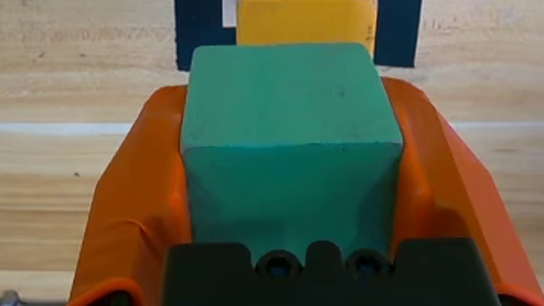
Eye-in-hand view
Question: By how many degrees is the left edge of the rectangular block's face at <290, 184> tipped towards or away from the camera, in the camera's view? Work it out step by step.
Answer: Normal (right, down, forward): [0.02, 0.57, -0.82]
Result: 3° towards

